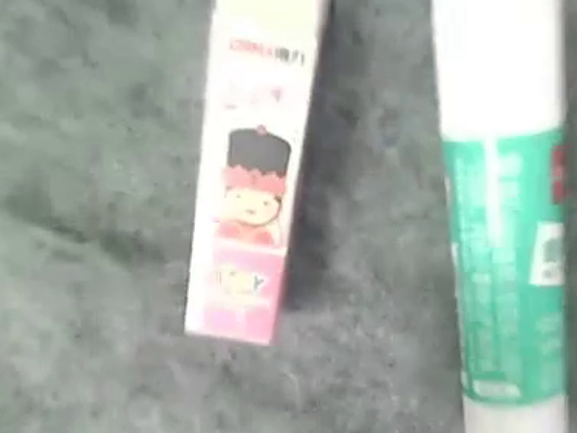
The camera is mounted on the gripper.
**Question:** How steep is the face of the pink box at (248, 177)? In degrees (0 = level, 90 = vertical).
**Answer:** 2°

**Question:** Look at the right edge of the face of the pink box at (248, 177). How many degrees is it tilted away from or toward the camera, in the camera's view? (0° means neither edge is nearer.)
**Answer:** 11° toward the camera

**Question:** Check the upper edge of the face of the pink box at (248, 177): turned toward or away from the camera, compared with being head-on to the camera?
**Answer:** Toward the camera

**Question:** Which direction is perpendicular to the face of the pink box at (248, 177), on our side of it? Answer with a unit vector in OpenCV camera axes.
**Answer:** [-0.14, 0.21, -0.97]

